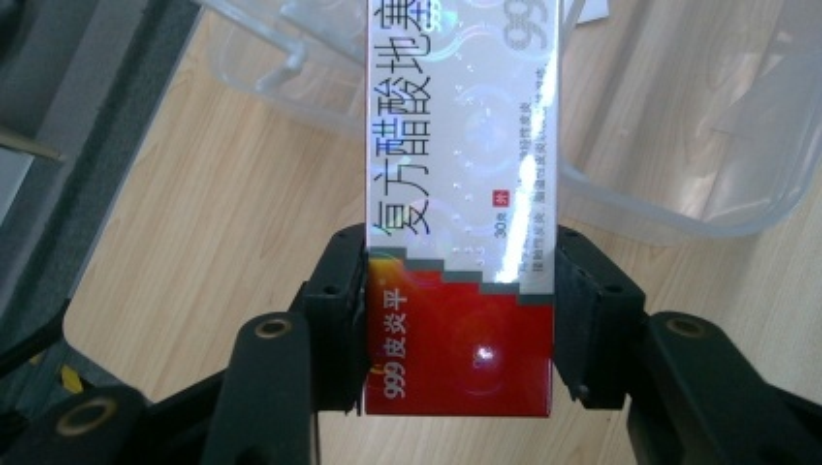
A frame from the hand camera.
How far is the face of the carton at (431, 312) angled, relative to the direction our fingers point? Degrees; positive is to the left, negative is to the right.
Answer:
0
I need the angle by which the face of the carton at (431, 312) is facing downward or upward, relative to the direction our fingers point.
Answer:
17° up
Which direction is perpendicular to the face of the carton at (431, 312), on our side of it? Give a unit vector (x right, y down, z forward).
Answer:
[-0.01, 0.02, -1.00]
